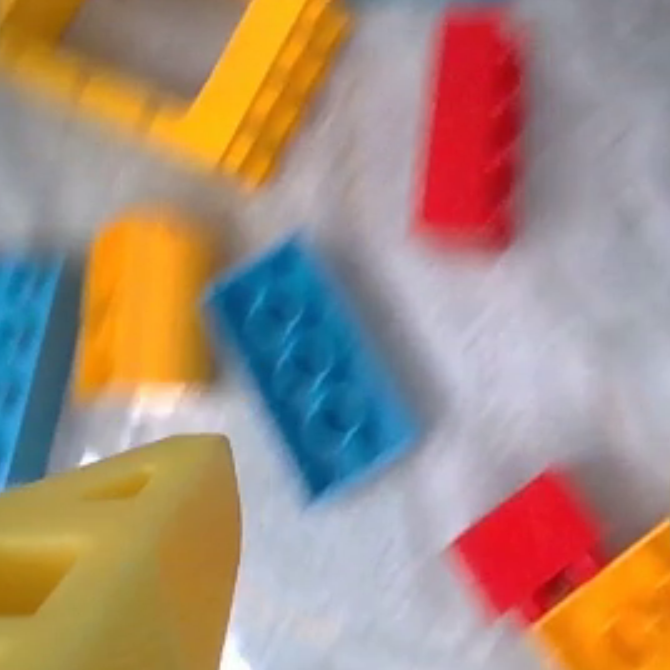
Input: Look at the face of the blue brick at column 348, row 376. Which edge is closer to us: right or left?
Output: Right.
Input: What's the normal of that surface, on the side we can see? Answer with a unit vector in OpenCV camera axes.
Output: (-0.34, -0.09, -0.93)
